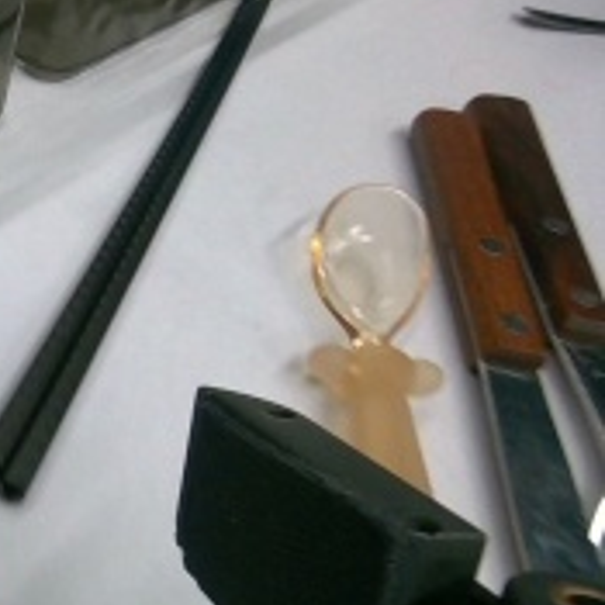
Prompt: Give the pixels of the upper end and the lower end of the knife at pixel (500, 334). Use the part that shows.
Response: (439, 106) and (566, 576)

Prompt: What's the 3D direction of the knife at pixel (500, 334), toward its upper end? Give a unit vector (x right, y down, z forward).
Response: (-0.08, -0.75, 0.65)

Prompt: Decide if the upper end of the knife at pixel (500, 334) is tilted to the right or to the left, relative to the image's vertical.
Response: To the left

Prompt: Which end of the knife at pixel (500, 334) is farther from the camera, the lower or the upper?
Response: The upper end

